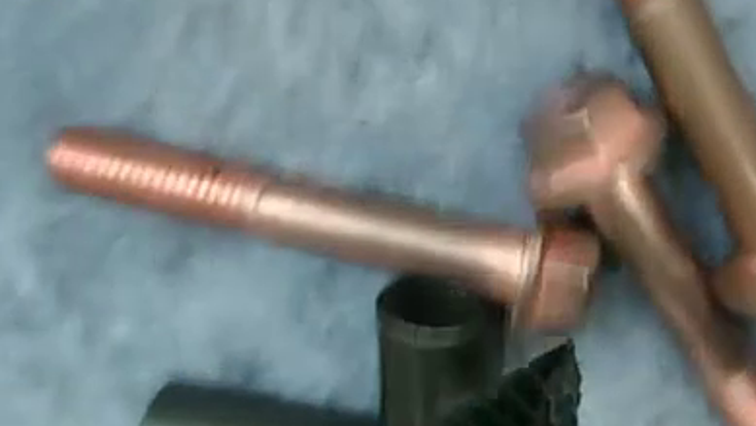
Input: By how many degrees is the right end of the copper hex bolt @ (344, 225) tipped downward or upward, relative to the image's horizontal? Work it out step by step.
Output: Ends: right (591, 289); left (48, 149)
Result: 14 degrees downward.
